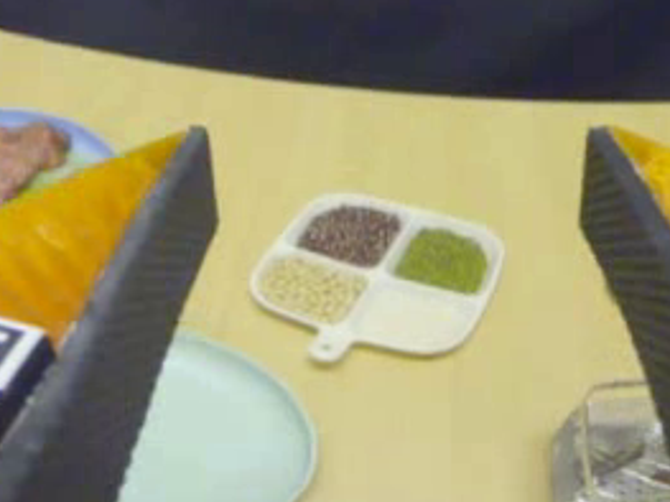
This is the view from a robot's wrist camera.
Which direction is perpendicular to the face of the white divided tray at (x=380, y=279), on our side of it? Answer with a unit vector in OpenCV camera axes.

x=0.06, y=-0.64, z=-0.77

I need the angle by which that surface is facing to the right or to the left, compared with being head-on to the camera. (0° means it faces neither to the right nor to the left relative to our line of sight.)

7 deg to the right

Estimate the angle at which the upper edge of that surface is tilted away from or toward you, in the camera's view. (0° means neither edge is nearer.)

38 deg away from me

